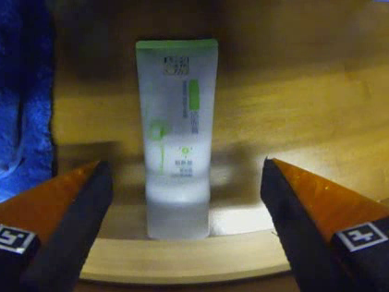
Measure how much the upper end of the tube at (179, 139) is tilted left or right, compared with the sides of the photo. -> 1° right.
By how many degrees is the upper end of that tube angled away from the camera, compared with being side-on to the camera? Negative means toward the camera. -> 3
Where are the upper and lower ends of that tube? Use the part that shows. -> (180, 38) and (178, 240)
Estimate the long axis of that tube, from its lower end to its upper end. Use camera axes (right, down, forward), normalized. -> x=0.00, y=-1.00, z=0.02
